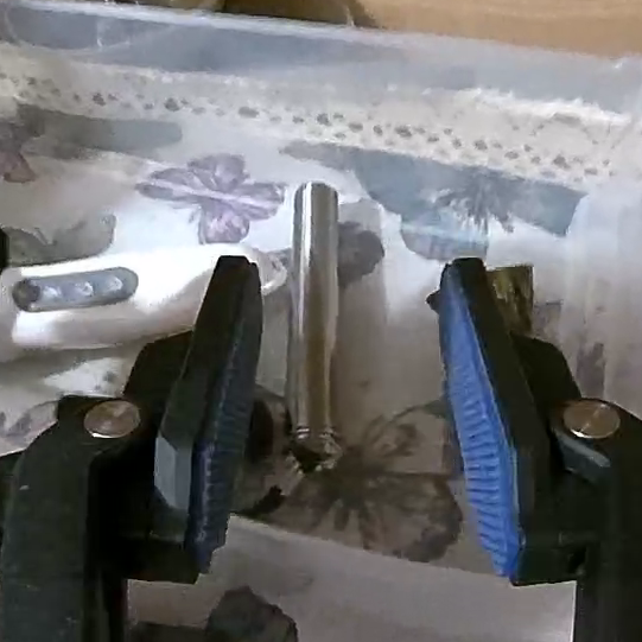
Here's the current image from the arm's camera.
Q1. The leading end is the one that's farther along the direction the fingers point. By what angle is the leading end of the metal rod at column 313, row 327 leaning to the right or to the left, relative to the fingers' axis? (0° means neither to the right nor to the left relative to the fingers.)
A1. 0°

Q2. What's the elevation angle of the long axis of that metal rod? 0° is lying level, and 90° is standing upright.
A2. 1°

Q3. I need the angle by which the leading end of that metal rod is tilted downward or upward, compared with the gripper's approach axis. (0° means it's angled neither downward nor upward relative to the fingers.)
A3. up by 24°

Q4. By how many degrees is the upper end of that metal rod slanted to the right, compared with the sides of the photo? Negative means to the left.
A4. 1

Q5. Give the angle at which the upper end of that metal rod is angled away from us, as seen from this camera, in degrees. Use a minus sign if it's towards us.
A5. 35

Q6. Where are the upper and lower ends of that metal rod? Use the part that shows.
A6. column 317, row 184 and column 310, row 470

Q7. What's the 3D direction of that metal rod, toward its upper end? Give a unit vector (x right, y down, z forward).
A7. (0.02, -0.83, 0.56)

